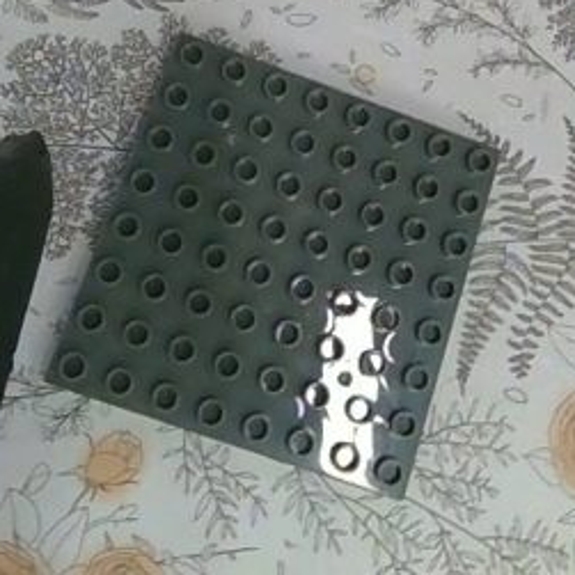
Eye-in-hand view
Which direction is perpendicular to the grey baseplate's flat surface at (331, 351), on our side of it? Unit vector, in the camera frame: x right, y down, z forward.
[0.17, 0.03, -0.99]

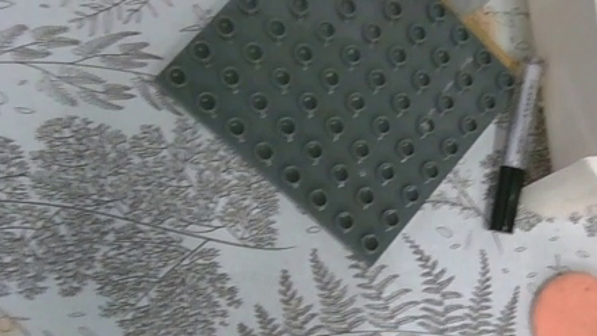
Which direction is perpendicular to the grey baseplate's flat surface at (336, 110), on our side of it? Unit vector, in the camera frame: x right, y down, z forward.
[0.05, -0.24, -0.97]

